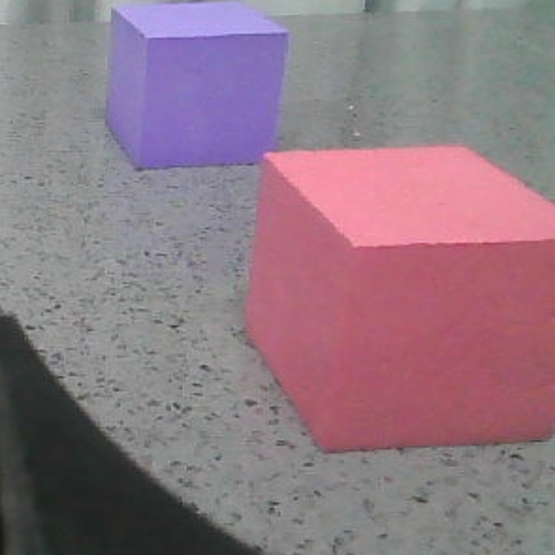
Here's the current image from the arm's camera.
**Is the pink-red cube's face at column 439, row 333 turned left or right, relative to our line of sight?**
right

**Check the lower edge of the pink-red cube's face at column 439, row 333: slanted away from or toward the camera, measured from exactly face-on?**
away from the camera

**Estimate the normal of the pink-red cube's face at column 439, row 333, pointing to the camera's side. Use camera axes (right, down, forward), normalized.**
x=0.33, y=0.48, z=-0.81

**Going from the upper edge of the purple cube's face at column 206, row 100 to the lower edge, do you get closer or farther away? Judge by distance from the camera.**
farther away

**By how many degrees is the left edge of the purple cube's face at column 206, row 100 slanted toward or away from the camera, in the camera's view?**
20 degrees toward the camera

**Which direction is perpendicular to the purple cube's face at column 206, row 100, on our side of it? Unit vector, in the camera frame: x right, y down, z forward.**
x=0.37, y=0.49, z=-0.79

